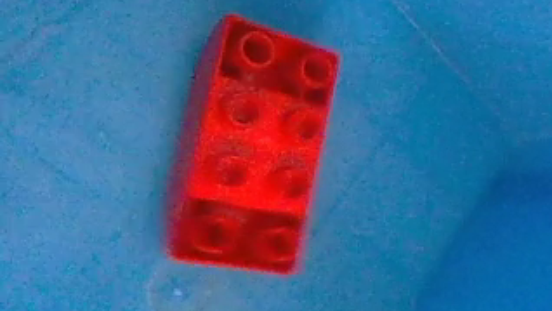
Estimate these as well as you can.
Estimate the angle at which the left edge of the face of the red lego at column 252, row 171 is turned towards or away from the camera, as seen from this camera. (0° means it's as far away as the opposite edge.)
14° towards
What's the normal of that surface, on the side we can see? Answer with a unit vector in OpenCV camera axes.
x=0.27, y=0.02, z=-0.96
